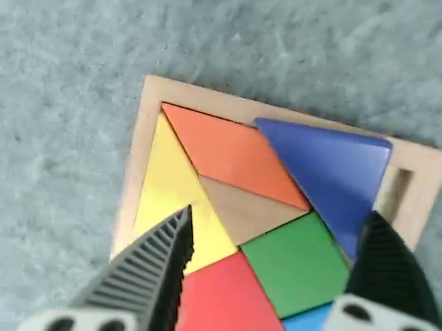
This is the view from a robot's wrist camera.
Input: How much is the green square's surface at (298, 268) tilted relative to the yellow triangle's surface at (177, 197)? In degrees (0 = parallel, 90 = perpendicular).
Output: 2°.
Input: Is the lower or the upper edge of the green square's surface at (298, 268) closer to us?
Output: The upper edge.
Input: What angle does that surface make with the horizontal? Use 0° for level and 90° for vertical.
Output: 5°.
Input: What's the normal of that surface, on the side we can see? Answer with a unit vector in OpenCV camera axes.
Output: [-0.24, 0.16, -0.96]
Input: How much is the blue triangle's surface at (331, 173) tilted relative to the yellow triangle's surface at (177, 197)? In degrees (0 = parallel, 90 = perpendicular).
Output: 1°.
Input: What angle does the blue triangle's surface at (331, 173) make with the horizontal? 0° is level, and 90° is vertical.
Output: 3°.
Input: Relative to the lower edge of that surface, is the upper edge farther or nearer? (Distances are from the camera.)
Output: Nearer.
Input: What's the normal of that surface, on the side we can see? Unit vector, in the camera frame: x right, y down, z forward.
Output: [-0.26, 0.19, -0.95]
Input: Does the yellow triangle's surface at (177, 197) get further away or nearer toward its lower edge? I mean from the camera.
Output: Further away.
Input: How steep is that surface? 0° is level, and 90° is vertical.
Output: 3°.
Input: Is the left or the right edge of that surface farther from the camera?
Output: The left edge.
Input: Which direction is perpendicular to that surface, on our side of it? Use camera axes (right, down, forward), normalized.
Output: [-0.27, 0.17, -0.95]
